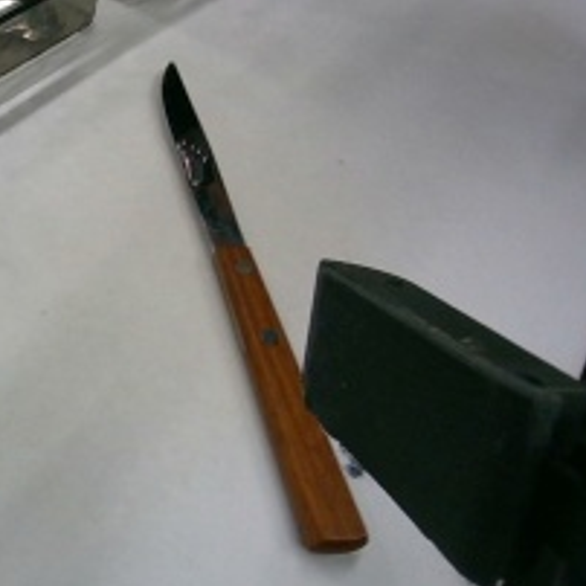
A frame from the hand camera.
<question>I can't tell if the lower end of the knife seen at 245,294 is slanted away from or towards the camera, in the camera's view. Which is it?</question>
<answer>towards</answer>
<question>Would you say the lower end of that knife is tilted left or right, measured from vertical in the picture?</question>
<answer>right</answer>
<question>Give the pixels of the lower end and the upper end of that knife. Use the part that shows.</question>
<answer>337,551 and 163,67</answer>
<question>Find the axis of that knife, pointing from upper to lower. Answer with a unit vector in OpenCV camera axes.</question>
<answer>x=0.31, y=0.81, z=-0.51</answer>
